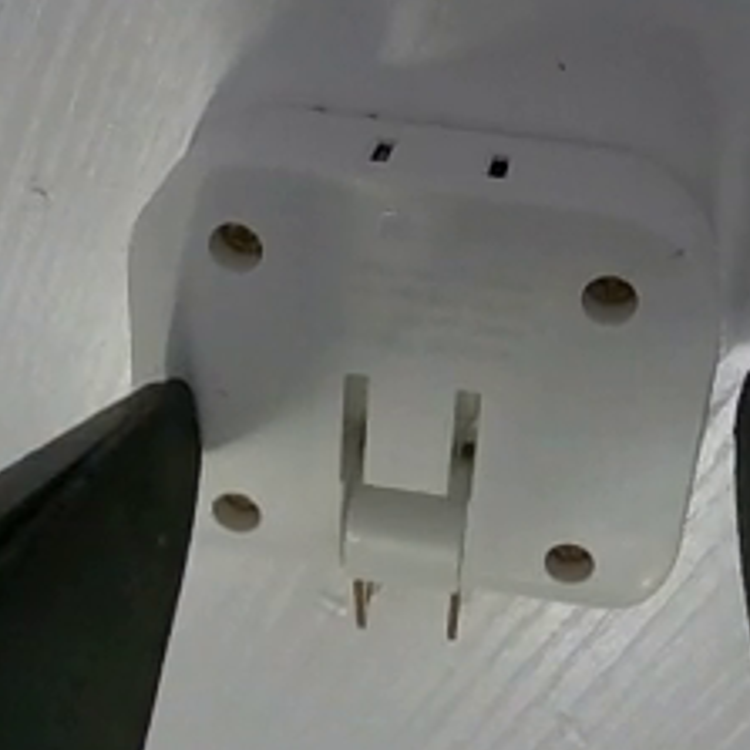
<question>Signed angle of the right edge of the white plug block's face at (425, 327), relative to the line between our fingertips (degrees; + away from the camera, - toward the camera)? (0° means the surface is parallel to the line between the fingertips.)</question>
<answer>-5</answer>
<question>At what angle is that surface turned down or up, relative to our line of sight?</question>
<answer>30 degrees down</answer>
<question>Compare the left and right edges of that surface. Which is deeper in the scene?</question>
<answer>the left edge</answer>
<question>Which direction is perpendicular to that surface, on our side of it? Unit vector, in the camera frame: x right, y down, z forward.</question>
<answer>[-0.18, 0.52, -0.83]</answer>
